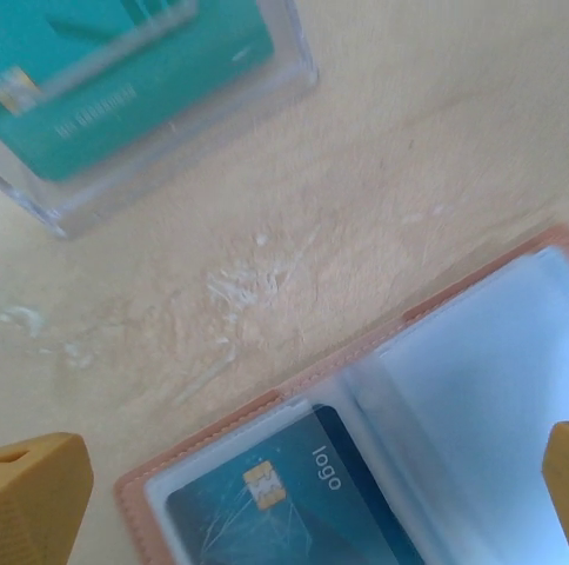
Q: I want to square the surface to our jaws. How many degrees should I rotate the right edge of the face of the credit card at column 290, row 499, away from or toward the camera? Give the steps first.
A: Normal (right, down, forward): [-0.13, -0.17, -0.98]
Line between the fingertips: [1.00, 0.01, -0.06]
Result: Turn it 4° away from the camera.
